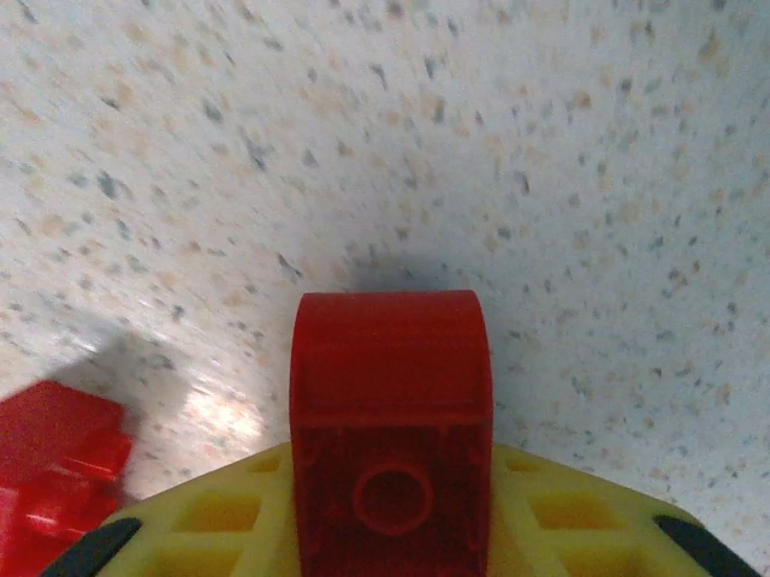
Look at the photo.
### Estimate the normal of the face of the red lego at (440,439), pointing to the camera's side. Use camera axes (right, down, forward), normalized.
(0.00, 0.09, -1.00)

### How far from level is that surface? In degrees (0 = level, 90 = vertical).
5 degrees

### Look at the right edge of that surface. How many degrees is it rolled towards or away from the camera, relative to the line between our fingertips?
1 degree away

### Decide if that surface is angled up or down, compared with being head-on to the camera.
Down

